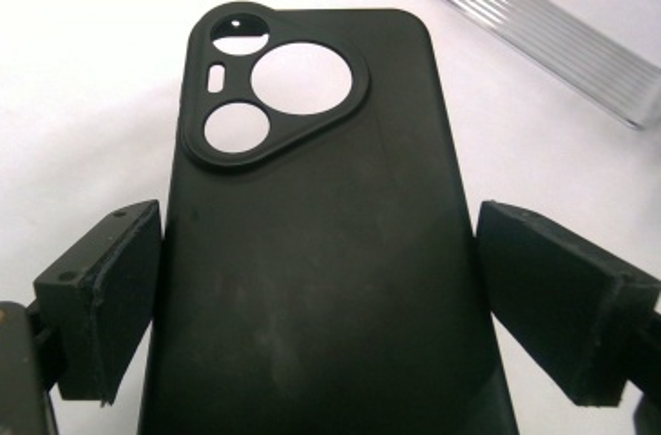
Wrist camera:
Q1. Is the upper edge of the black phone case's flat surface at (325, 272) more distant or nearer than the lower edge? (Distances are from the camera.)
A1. More distant.

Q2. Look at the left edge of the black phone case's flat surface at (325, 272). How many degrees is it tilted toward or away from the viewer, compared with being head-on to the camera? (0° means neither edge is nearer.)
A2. Toward by 4°.

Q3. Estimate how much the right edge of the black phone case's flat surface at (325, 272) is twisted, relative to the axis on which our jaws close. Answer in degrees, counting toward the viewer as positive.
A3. 2

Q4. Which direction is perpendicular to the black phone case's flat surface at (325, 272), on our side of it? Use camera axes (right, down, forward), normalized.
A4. x=0.09, y=-0.36, z=-0.93

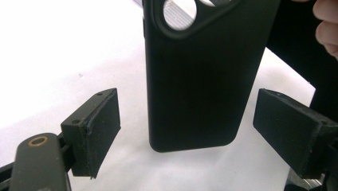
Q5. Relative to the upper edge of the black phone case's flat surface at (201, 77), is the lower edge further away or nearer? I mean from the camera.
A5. Further away.

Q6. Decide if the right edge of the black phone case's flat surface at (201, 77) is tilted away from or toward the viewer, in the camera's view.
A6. Away.

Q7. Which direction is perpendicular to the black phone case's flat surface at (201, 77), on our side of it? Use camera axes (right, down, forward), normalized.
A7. x=0.19, y=0.51, z=-0.84

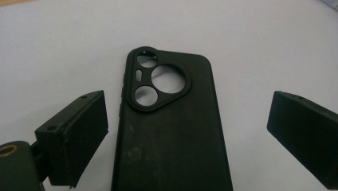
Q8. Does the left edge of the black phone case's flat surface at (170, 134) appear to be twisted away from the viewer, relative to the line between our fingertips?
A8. Nope.

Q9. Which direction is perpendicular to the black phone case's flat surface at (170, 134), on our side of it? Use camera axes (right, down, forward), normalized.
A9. x=0.19, y=-0.47, z=-0.87

